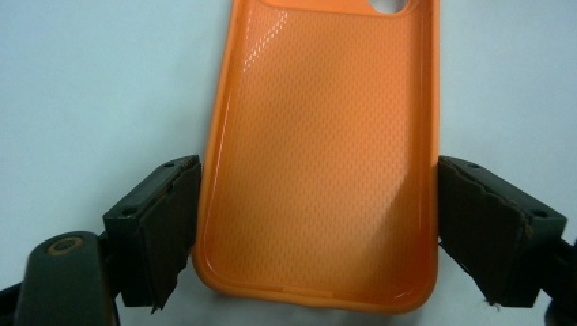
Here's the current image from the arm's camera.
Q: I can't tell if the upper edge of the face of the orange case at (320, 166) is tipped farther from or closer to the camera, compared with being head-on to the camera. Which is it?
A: farther
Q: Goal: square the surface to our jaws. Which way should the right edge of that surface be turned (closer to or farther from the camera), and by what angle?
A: turn it 1 degree farther from the camera
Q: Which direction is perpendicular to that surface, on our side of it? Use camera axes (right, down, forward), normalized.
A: (-0.02, -0.23, -0.97)
